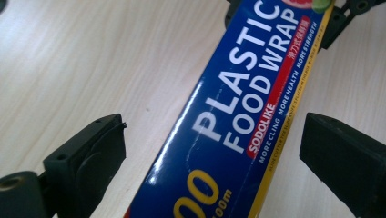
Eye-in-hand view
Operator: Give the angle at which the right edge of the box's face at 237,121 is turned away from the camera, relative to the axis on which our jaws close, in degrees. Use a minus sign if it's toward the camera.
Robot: 1
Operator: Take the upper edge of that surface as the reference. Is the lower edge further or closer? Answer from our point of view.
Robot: Closer.
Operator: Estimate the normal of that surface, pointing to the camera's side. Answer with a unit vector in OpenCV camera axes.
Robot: [0.01, -0.25, -0.97]
